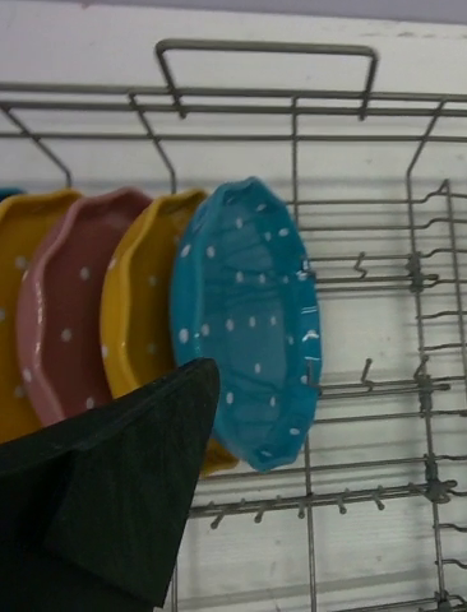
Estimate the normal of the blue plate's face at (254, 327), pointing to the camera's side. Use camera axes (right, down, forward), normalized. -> (0.88, -0.11, -0.45)
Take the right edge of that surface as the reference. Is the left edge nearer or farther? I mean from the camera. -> Nearer
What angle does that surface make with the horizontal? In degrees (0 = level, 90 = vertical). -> 69 degrees
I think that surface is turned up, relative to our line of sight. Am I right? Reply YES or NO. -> YES
